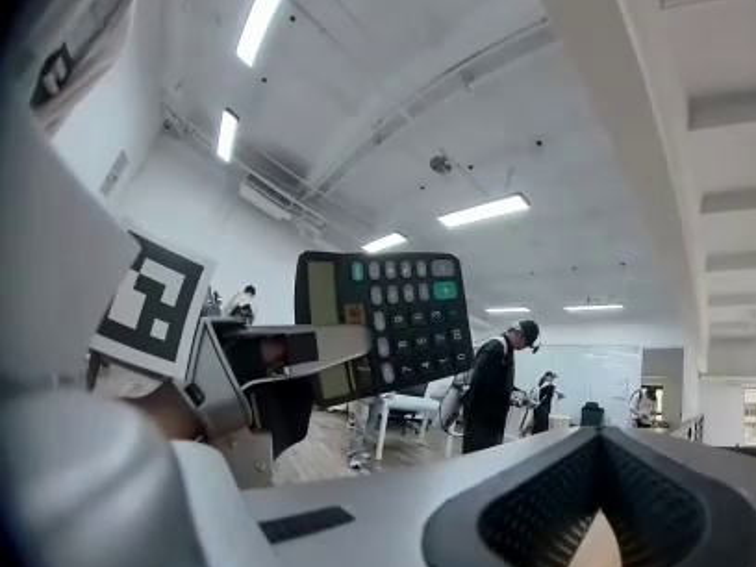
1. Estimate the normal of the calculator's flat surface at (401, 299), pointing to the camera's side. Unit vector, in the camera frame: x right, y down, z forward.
x=0.09, y=-0.15, z=-0.99
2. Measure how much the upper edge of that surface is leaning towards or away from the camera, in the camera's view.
6° away
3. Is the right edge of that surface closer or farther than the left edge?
farther
